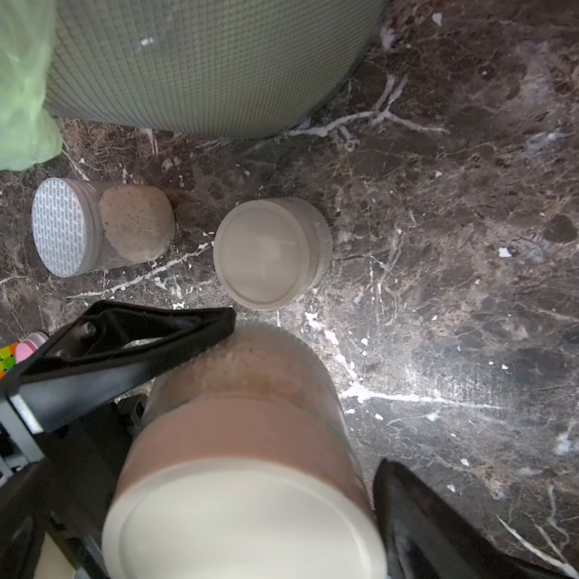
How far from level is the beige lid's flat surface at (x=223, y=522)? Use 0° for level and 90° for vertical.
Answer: 28 degrees.
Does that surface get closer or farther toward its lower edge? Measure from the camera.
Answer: Farther.
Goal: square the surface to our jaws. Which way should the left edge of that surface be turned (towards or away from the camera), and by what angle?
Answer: Turn it towards the camera by 5 degrees.
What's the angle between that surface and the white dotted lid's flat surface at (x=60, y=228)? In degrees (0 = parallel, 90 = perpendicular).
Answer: 31 degrees.
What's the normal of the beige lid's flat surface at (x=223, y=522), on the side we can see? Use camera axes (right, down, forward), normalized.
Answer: [0.11, 0.43, -0.89]
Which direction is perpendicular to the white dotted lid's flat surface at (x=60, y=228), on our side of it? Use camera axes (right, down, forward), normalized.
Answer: [-0.36, 0.19, -0.91]
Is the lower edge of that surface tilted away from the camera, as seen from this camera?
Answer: Yes.
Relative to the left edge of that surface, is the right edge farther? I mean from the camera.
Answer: No.
